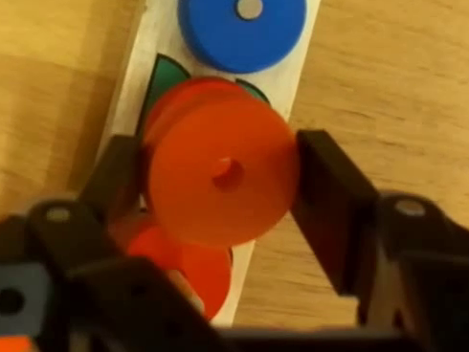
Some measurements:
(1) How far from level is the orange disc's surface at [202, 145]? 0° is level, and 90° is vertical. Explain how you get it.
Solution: Normal (right, down, forward): (0.26, 0.29, -0.92)
Up: (0.35, 0.20, -0.92)
Result: 7 degrees
